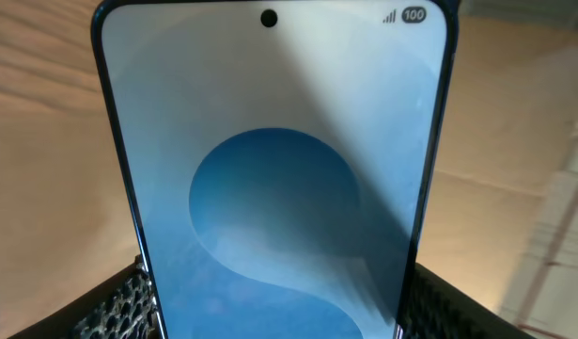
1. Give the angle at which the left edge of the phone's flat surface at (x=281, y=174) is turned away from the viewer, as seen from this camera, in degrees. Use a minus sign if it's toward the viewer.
3
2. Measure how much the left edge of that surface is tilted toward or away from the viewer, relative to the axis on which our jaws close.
away from the viewer by 3°
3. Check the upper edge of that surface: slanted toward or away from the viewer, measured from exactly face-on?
toward the viewer
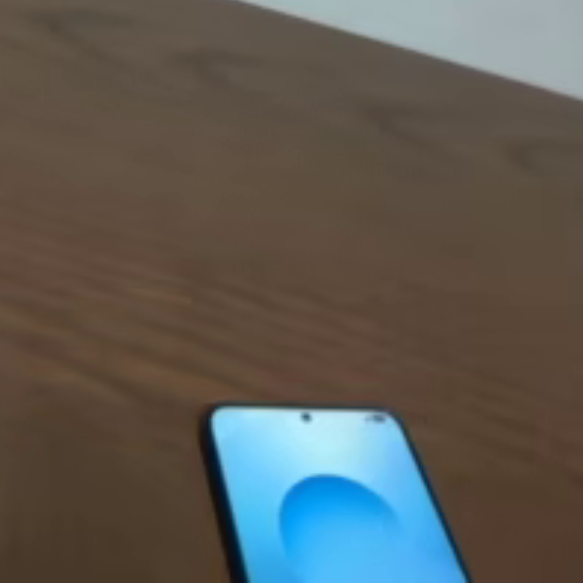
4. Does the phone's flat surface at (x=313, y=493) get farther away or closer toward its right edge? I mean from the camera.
farther away
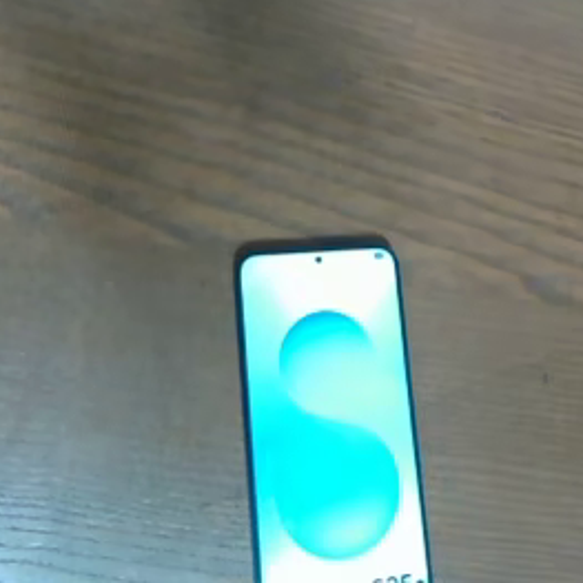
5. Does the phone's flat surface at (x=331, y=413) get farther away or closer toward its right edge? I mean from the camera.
farther away
